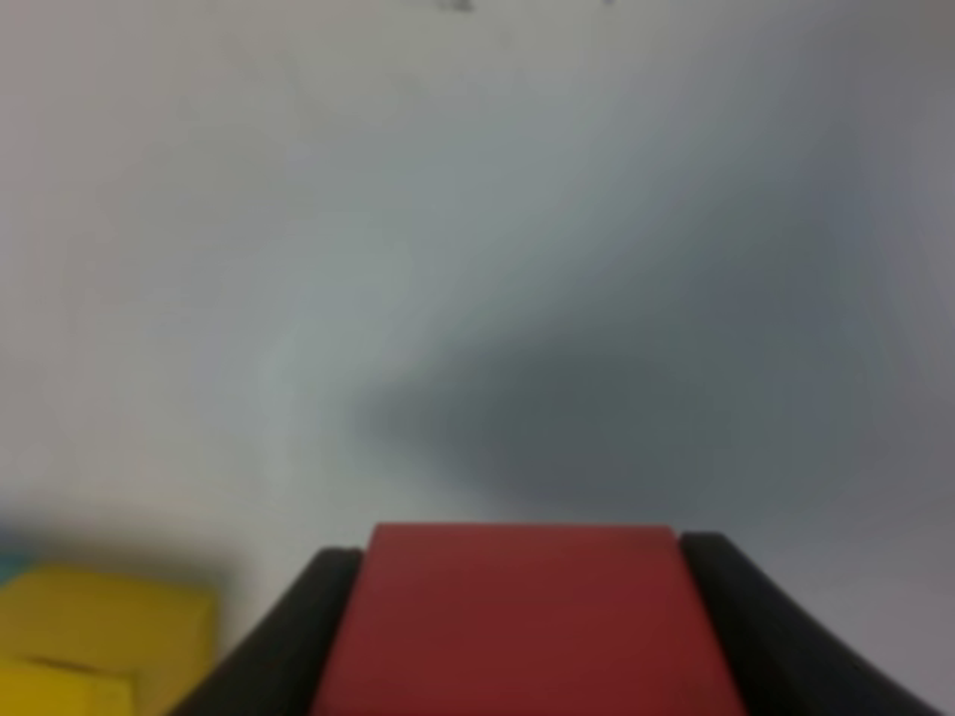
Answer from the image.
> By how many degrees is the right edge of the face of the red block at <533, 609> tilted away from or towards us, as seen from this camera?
Away by 5°.
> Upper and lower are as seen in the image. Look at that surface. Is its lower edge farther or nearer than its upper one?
Nearer.
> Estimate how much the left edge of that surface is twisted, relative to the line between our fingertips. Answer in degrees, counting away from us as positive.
0
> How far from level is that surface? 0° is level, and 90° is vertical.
74°.
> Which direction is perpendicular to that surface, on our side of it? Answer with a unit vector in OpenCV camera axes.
[0.02, -0.94, -0.35]
